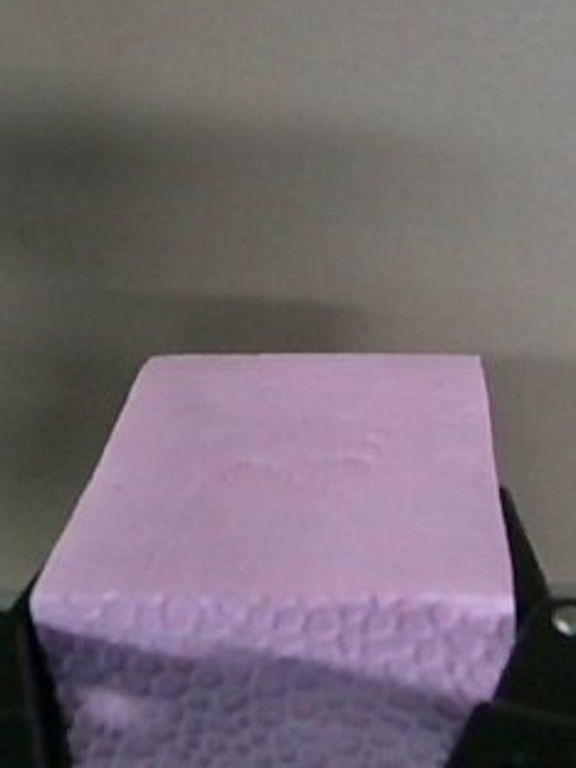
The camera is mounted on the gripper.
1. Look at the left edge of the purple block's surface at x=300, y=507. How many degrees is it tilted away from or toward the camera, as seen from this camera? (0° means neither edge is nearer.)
6° away from the camera
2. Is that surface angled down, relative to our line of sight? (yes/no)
no
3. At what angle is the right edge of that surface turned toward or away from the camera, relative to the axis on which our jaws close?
1° toward the camera
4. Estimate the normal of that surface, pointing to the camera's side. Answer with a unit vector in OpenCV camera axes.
x=-0.06, y=-0.89, z=-0.46
